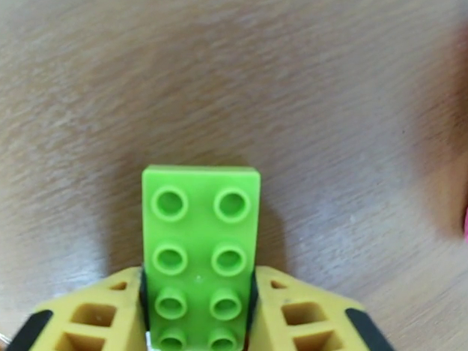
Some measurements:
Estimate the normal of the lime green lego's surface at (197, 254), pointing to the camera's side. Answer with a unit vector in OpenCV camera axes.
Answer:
(0.12, 0.15, -0.98)
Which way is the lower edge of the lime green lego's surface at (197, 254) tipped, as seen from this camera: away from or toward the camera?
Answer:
away
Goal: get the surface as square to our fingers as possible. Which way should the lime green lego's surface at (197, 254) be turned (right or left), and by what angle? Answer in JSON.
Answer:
{"turn": "left", "degrees": 2}
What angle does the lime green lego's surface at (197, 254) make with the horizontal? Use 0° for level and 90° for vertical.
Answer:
2°
